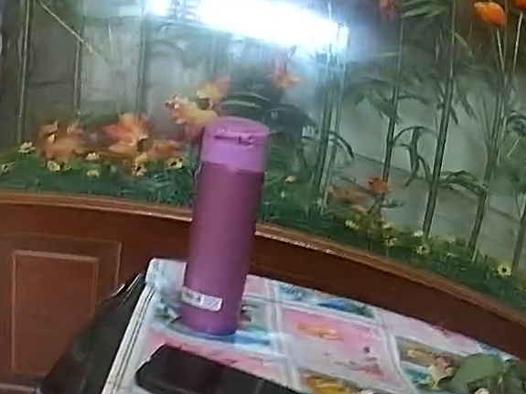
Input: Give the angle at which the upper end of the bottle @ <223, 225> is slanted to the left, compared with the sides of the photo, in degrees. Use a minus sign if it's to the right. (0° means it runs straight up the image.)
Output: -9
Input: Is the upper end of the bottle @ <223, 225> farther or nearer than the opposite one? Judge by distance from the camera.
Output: Nearer.
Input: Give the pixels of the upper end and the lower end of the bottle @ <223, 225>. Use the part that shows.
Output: <239, 116> and <203, 334>
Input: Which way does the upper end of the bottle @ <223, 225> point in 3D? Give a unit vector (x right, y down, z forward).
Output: (0.20, -0.98, -0.08)
